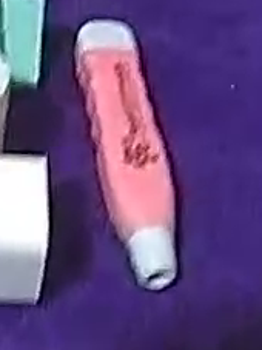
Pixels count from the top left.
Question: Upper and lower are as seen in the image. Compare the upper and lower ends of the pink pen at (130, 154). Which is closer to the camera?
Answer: Lower

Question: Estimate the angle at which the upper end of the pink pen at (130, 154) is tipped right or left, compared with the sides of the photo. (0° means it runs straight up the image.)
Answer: 13° left

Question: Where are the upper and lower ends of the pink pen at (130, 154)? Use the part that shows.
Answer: (98, 19) and (161, 289)

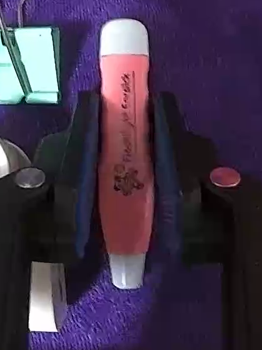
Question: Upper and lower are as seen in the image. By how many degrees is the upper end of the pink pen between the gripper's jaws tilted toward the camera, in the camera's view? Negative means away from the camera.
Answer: -5

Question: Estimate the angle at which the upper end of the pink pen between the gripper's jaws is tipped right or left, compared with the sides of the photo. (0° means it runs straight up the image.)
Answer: 1° left

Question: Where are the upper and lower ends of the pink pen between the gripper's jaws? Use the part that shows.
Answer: (122, 19) and (128, 289)

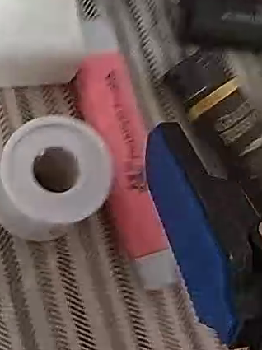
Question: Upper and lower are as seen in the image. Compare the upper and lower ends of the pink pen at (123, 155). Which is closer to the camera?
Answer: Lower

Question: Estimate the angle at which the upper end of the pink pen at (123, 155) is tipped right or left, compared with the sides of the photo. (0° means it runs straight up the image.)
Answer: 13° left

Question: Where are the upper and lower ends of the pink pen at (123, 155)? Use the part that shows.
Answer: (90, 20) and (153, 290)

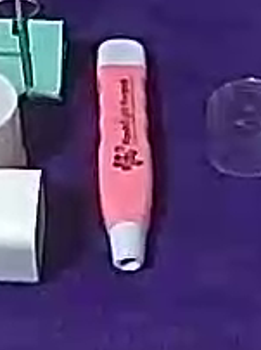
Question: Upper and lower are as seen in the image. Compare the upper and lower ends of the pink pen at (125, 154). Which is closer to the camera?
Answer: Lower

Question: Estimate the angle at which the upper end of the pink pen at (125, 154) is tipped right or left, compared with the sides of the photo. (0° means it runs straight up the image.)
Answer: 2° left

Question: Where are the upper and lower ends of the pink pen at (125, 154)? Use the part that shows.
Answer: (121, 38) and (129, 271)

